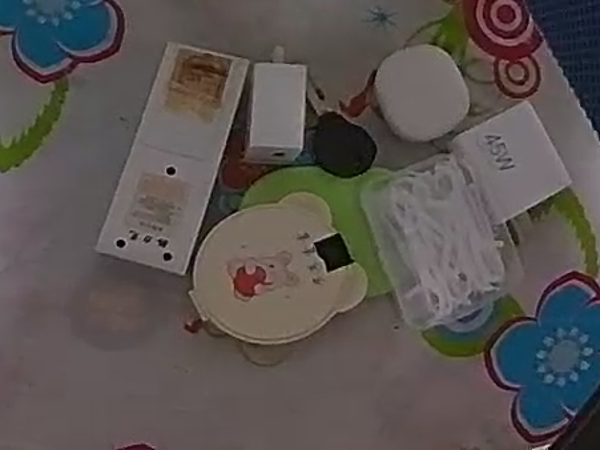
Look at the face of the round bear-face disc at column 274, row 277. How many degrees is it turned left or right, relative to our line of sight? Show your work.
Normal (right, down, forward): [0.16, -0.11, -0.98]
Result: 8 degrees right
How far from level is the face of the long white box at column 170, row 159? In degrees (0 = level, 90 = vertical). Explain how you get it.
Normal (right, down, forward): [0.13, -0.11, -0.98]
Up: [0.15, -0.13, -0.98]
Result: 1 degree
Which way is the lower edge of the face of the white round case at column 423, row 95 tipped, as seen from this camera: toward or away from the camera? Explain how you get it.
Normal (right, down, forward): [0.12, -0.12, -0.99]
Result: toward the camera
